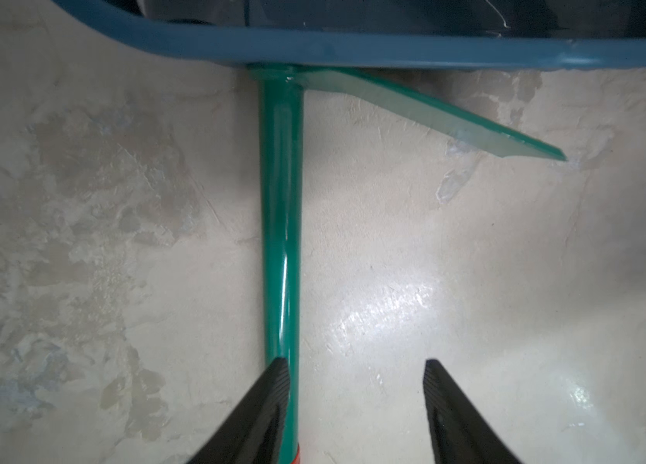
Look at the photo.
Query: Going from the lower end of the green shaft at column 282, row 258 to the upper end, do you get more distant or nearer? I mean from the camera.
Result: nearer
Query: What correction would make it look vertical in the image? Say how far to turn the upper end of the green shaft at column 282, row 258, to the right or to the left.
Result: turn it to the right by 2 degrees
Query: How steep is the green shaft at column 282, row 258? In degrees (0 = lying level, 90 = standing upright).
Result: 2 degrees
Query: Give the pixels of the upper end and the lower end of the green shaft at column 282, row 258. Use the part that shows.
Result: column 275, row 77 and column 291, row 463
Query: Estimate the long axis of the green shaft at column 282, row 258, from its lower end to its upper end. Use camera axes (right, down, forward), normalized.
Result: [0.00, -0.96, -0.29]
